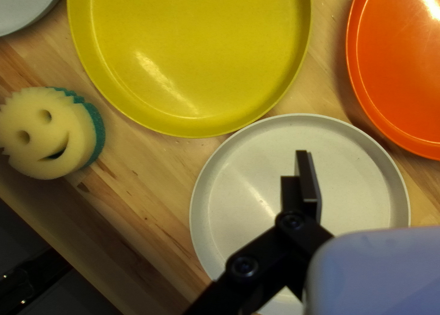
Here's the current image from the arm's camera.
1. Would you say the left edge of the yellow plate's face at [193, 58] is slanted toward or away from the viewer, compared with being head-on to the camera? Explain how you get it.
Normal (right, down, forward): (-0.21, 0.17, -0.96)
Result: away
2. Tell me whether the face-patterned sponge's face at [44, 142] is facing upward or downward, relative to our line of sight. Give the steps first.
Normal (right, down, forward): (-0.20, 0.18, -0.96)
Result: down
